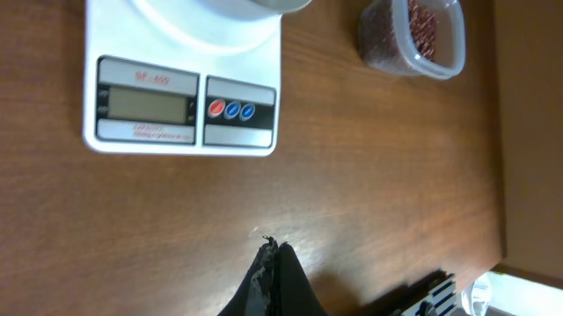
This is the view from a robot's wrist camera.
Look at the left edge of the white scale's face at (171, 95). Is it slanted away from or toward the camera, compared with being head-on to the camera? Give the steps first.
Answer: Normal (right, down, forward): x=0.59, y=0.08, z=-0.80
Result: toward
